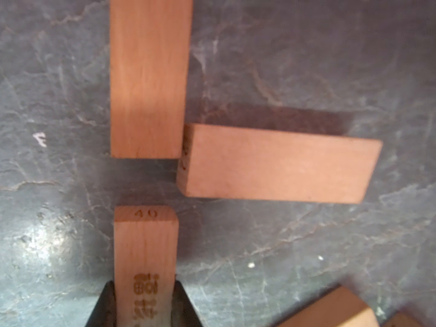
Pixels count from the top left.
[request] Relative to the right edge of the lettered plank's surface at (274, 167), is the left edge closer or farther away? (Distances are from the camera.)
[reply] closer
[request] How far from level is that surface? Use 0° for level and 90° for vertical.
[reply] 1°
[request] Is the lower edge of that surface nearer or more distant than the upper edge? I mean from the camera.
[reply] more distant
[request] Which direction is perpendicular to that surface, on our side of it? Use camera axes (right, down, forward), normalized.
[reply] x=0.43, y=0.22, z=-0.87
